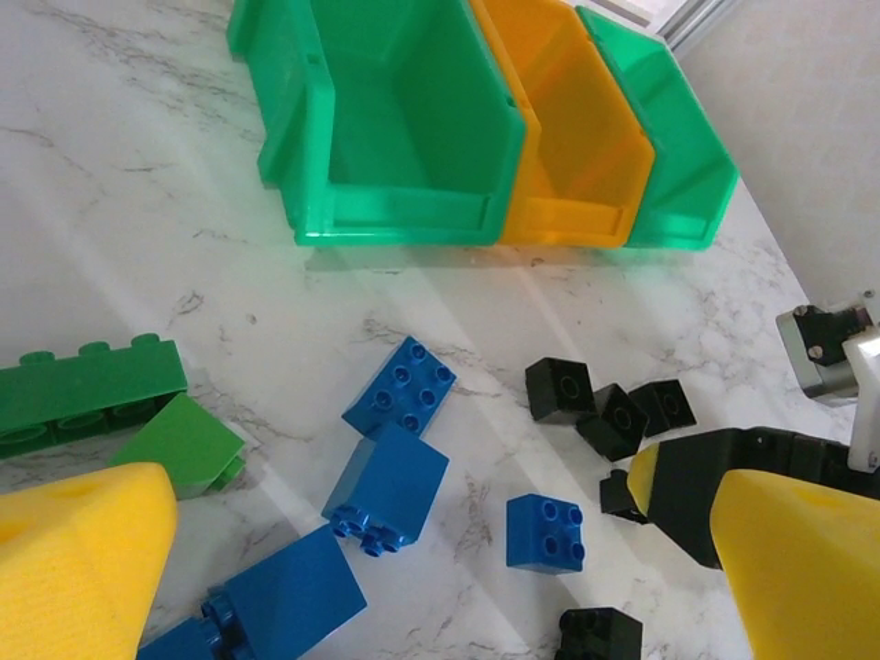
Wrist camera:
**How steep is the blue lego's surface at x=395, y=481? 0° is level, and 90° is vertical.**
1°

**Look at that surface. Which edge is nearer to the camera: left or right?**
the left edge

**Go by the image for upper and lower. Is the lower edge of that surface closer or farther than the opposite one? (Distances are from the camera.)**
closer

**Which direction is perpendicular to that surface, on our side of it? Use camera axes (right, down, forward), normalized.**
[0.50, -0.43, -0.75]

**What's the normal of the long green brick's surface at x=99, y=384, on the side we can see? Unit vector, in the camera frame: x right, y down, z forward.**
[0.50, -0.43, -0.75]

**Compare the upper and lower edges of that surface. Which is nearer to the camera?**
the lower edge

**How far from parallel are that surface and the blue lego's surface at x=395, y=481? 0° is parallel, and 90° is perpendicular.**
0°

